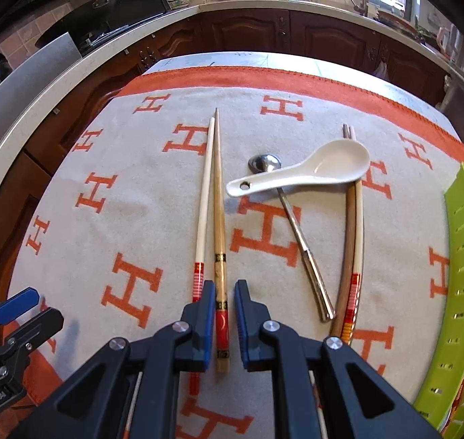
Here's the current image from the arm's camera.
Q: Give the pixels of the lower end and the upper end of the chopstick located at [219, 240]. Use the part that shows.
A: [224, 372] and [216, 107]
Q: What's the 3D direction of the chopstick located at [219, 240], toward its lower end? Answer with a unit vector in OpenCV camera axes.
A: (0.05, 0.89, -0.45)
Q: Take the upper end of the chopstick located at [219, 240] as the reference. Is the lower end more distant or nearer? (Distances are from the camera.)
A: Nearer.
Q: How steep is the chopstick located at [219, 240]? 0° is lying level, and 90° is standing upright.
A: 1 deg.
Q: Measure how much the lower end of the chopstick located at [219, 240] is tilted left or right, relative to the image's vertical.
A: Right by 2 deg.
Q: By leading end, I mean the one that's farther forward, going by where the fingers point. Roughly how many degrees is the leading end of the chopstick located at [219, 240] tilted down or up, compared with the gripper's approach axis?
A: Up by 52 deg.
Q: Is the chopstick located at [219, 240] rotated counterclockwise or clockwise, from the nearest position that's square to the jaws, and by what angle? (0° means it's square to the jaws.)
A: Counterclockwise by 3 deg.
